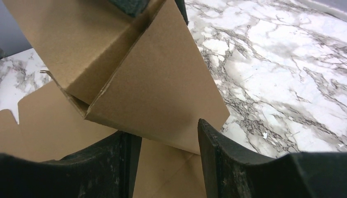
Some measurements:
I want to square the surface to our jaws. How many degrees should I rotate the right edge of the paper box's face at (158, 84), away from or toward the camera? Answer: turn it 49° toward the camera
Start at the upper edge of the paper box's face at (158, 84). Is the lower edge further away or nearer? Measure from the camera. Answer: further away
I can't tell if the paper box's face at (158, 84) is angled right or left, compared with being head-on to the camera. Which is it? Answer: right
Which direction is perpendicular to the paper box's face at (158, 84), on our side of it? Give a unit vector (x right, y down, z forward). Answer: [0.75, 0.38, -0.54]
